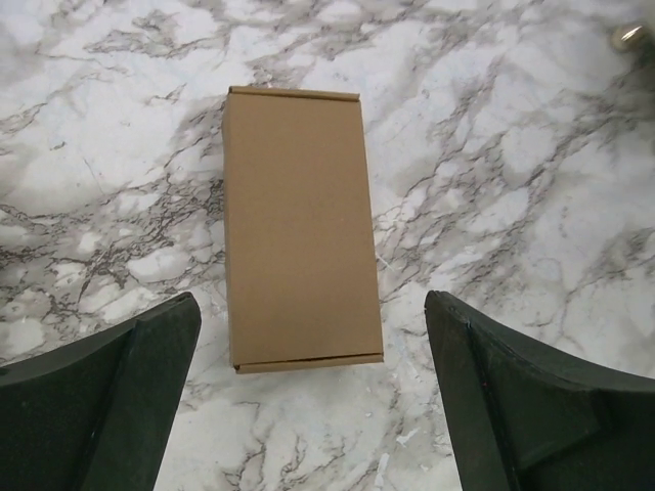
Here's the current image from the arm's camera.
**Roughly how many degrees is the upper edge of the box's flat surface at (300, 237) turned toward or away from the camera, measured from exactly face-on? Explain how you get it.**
Normal (right, down, forward): [0.24, -0.21, -0.95]
Result: away by 13°

